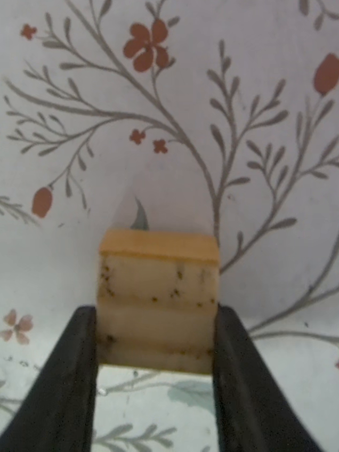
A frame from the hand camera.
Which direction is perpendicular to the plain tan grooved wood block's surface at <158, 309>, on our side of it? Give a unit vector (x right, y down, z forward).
(-0.02, 0.30, -0.95)

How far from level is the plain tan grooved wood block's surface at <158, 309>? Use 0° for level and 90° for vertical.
4°

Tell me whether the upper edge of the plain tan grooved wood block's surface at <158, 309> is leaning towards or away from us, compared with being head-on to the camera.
Towards

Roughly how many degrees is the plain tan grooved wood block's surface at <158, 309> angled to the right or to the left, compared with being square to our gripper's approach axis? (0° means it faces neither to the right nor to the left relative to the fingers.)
Left by 4°

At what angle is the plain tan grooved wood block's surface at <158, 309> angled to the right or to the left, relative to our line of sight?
Left by 3°

